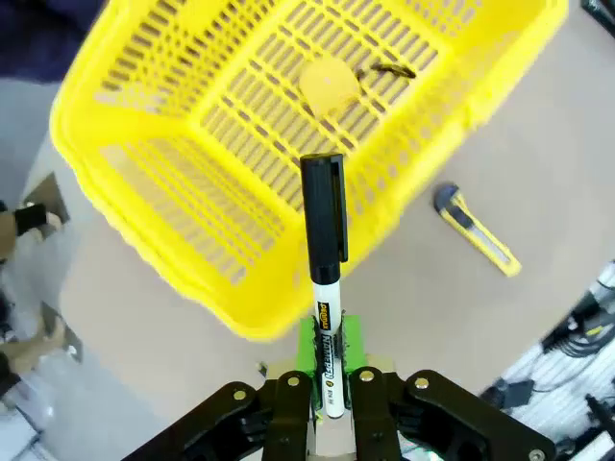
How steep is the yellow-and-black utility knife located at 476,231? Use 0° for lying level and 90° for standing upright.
2°.
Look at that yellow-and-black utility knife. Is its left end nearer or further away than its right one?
Nearer.
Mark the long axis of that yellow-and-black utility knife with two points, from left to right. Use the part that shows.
434,191 and 516,273
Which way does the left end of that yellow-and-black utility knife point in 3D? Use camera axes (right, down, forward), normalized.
x=-0.78, y=-0.62, z=-0.08
